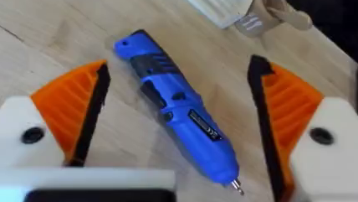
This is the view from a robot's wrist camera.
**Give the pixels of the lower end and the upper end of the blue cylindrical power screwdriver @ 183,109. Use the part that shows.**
243,193 and 129,33

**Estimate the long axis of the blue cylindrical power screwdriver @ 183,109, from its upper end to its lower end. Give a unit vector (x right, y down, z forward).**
x=0.58, y=0.81, z=0.08

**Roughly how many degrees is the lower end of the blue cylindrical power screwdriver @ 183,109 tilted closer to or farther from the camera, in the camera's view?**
farther from the camera by 7°

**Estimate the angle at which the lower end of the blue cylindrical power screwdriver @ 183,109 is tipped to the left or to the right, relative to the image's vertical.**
to the right by 35°

